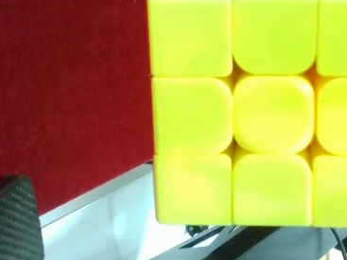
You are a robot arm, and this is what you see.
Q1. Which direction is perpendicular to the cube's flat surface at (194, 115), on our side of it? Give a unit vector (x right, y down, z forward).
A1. x=-0.13, y=0.40, z=-0.91

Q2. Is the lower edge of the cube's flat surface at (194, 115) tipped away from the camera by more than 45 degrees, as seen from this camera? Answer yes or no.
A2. No

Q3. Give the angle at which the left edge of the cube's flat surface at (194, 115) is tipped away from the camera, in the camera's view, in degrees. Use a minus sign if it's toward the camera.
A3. 6

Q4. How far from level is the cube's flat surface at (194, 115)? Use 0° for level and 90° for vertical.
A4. 50 degrees

